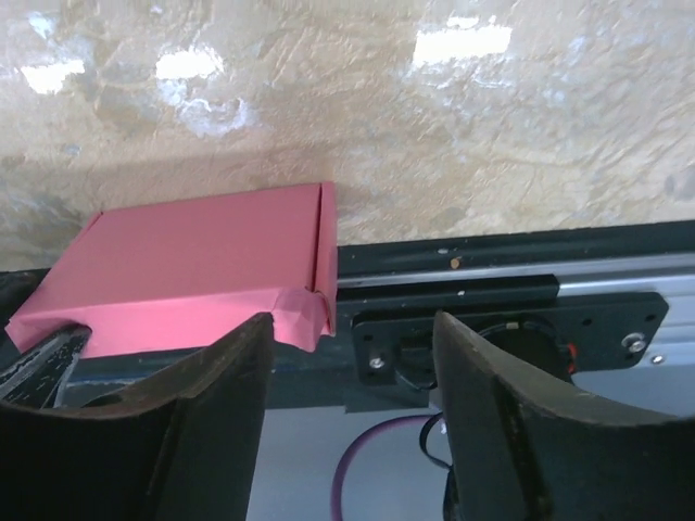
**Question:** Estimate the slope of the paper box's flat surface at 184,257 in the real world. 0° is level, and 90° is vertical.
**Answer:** 89°

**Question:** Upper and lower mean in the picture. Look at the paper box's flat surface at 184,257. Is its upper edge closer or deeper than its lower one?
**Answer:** deeper

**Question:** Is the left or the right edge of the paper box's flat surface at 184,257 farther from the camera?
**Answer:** left

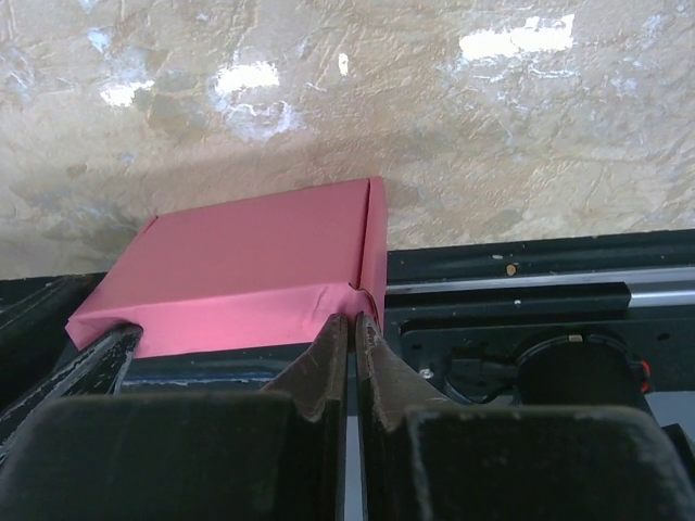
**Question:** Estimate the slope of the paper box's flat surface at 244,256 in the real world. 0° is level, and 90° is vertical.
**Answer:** 87°

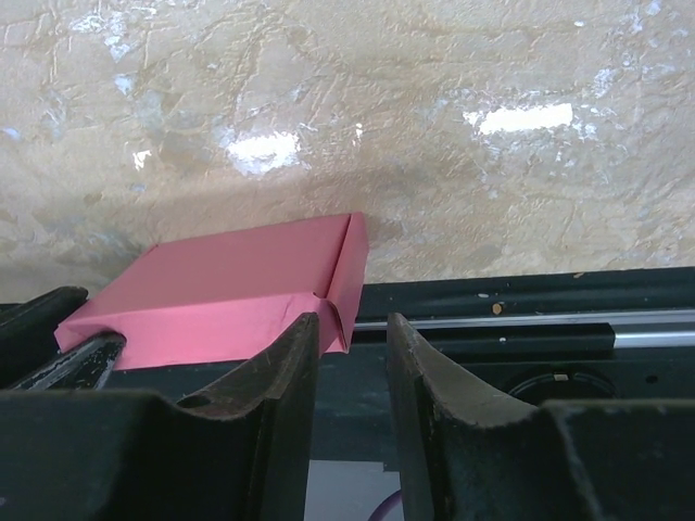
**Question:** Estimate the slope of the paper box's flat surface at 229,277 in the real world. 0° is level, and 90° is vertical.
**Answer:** 87°

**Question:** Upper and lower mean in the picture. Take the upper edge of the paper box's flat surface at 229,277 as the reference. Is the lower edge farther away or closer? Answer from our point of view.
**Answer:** closer

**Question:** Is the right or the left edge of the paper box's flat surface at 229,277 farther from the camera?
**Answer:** left

